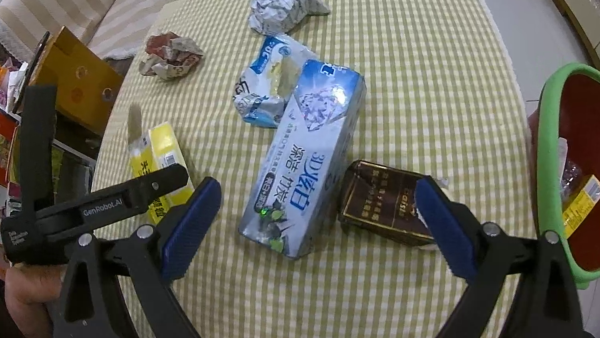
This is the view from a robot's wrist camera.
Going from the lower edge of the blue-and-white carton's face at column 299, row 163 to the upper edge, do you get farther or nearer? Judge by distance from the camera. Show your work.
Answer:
Normal (right, down, forward): [-0.26, -0.20, -0.95]
Result: farther
